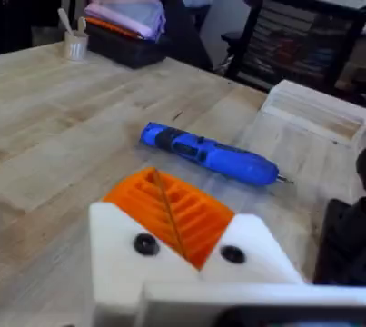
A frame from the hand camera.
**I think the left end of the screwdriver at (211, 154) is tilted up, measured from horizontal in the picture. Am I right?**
yes

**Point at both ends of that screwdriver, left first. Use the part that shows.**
(143, 128) and (290, 185)

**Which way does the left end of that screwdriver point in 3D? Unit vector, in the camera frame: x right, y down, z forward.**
[-0.92, -0.40, 0.03]

